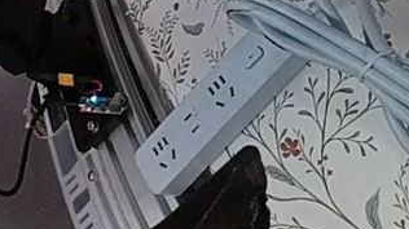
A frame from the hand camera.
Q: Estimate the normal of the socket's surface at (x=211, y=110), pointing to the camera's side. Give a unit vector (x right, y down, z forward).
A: (-0.58, -0.24, -0.78)
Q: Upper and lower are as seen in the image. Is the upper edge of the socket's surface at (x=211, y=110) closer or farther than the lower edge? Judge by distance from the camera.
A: farther
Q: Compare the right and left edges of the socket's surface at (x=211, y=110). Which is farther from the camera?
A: left
